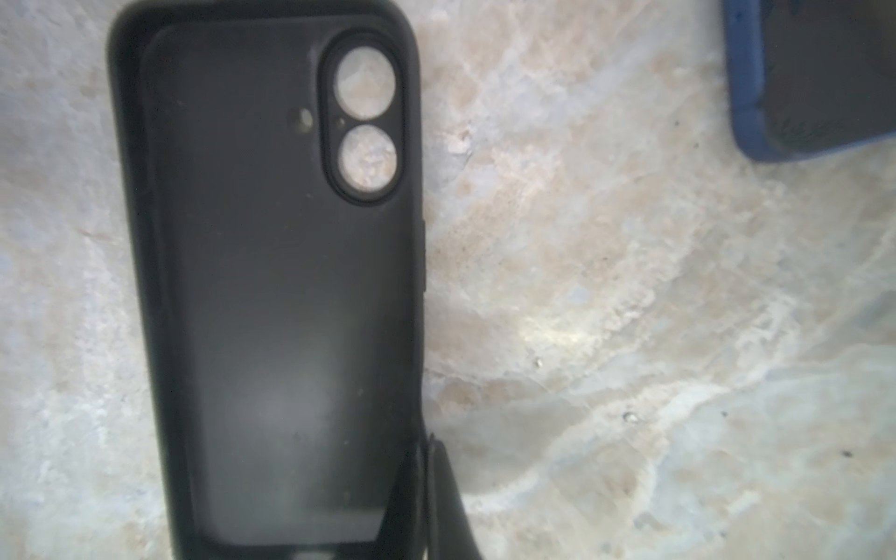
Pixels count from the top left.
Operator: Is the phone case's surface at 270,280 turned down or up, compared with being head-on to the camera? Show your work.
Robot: Normal (right, down, forward): x=0.05, y=0.17, z=-0.98
Result: down
